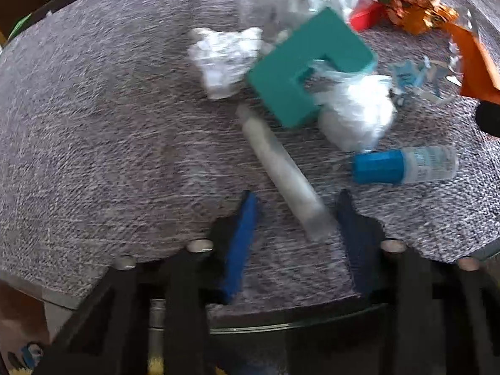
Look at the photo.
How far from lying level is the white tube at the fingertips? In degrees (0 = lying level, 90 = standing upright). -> 1 degree
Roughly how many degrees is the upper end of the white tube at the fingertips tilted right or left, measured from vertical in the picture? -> left by 33 degrees
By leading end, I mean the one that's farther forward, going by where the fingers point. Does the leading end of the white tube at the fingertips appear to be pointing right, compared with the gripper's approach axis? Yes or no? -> no
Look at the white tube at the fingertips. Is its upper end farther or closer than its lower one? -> farther
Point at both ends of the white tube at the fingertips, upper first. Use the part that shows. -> column 240, row 104 and column 329, row 239
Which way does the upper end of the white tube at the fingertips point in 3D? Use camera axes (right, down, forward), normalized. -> x=-0.46, y=-0.81, z=0.36
